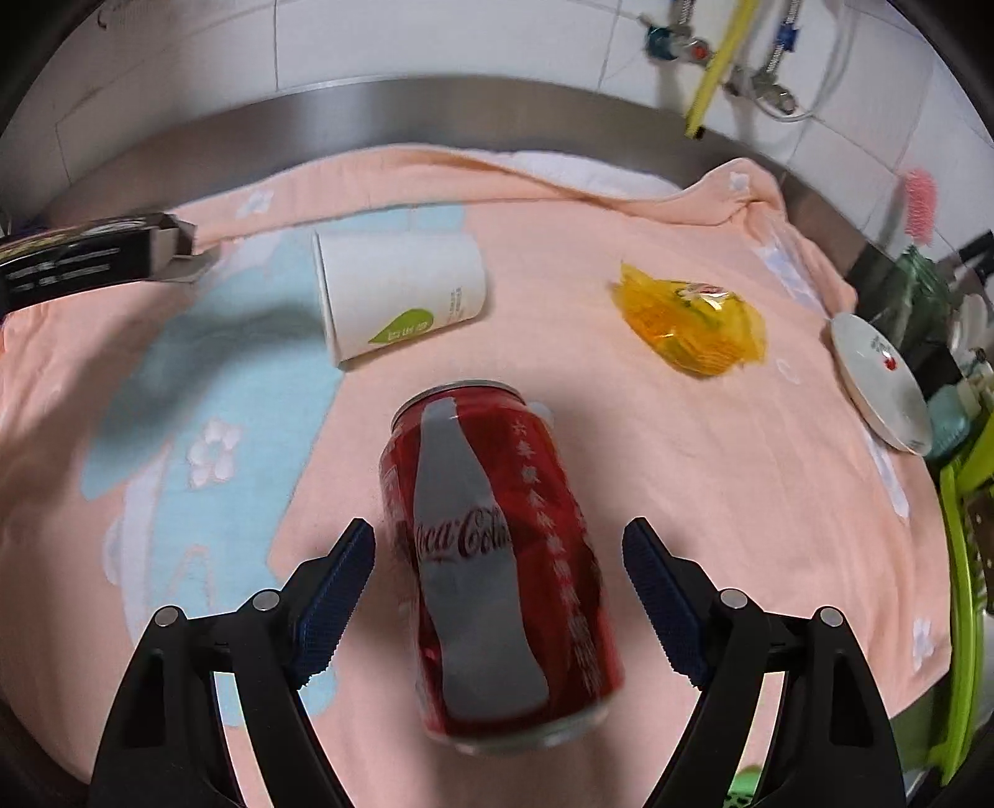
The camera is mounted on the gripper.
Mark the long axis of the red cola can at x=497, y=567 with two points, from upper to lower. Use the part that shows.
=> x=459, y=382 and x=539, y=748
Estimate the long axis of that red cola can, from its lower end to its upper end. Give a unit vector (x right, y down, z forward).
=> [-0.21, -0.82, 0.53]
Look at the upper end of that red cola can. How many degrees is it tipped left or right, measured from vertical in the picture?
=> 12 deg left.
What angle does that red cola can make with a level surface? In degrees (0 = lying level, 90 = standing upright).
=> 0 deg.
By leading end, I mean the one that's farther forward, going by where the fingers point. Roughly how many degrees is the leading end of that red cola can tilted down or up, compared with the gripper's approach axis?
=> 45 deg up.
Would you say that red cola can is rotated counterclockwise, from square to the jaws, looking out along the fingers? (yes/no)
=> Yes.
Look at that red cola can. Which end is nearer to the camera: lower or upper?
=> Lower.
